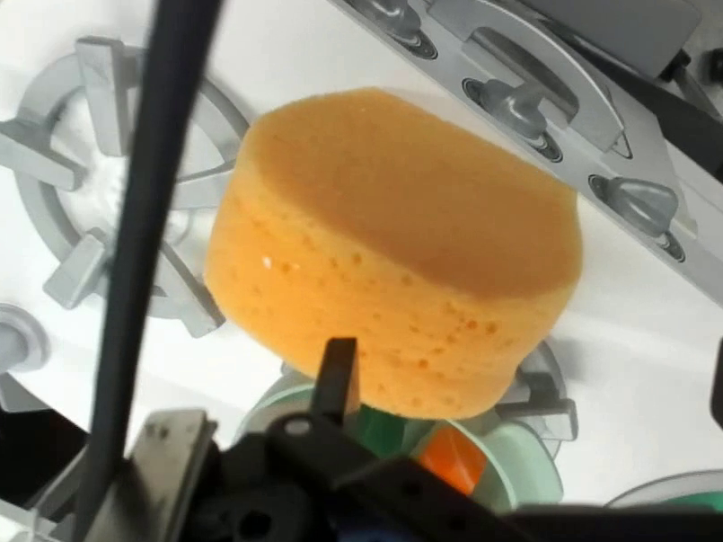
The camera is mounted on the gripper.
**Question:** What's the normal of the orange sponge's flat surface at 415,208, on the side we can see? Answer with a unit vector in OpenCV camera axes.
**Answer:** [0.27, -0.75, -0.61]

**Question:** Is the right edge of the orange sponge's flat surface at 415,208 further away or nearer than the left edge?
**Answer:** Further away.

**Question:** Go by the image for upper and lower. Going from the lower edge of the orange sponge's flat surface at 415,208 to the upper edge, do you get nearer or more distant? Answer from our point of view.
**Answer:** More distant.

